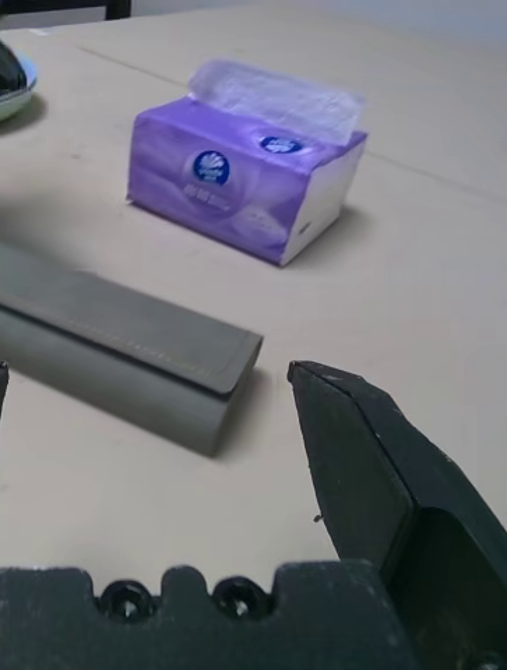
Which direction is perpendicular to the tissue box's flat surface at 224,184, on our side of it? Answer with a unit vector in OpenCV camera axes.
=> (-0.44, 0.39, -0.81)
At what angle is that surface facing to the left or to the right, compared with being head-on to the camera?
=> left by 29 degrees
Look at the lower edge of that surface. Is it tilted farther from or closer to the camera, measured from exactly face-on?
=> farther
